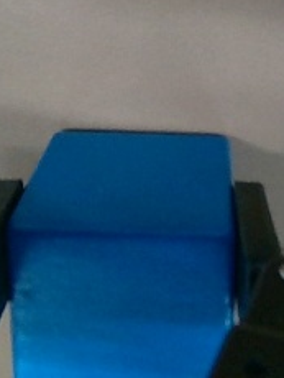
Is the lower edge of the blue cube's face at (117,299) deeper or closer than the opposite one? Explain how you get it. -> Normal (right, down, forward): x=-0.08, y=0.44, z=-0.90
Result: deeper
